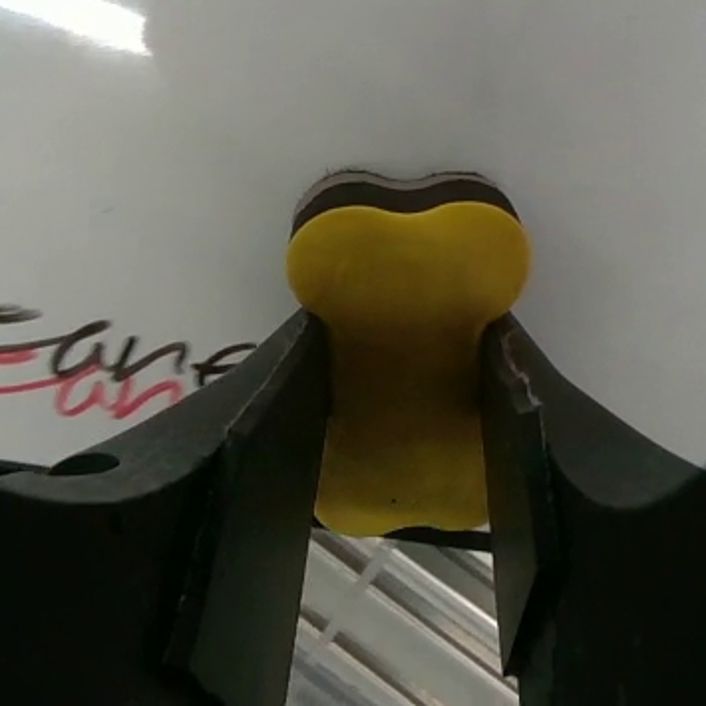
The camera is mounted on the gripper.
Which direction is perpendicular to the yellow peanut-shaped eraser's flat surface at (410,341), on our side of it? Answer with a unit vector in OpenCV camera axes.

x=0.01, y=0.60, z=-0.80

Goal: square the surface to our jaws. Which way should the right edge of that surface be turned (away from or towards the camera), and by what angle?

turn it towards the camera by 6°

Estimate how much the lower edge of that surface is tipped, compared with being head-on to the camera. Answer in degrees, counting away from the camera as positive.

36

